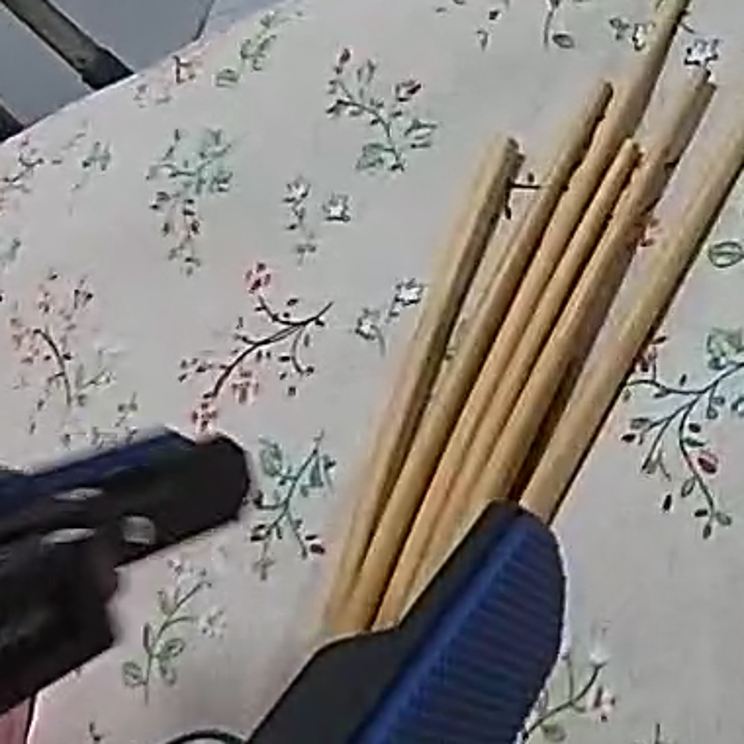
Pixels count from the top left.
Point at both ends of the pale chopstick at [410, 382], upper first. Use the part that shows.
[511, 138] and [325, 630]

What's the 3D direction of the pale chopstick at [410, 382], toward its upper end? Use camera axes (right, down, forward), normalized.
[0.38, -0.91, 0.17]

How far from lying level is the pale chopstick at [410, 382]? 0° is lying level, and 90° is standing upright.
1°.

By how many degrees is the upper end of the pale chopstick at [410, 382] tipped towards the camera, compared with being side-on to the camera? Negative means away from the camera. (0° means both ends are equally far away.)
-11

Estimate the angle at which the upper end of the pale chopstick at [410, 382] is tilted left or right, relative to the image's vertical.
21° right.

